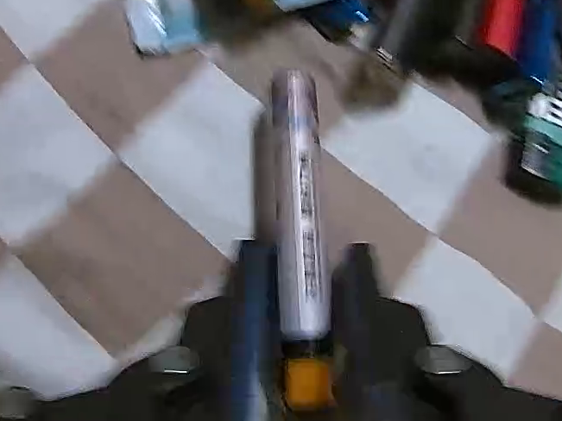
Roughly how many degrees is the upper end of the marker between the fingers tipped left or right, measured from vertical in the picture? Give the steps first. Ends: upper (292, 69); lower (308, 410)
Result: Left by 3 deg.
